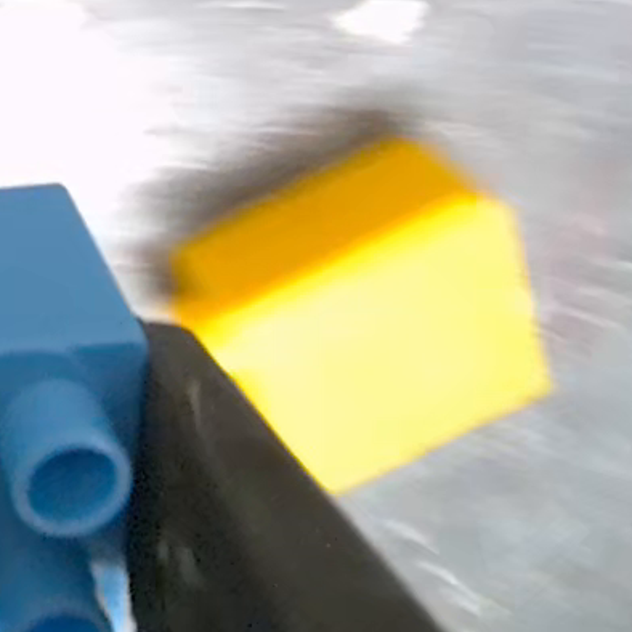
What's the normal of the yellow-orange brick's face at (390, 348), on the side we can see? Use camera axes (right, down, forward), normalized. x=0.51, y=0.55, z=-0.66
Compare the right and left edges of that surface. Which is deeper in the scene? the right edge
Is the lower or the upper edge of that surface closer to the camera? the upper edge
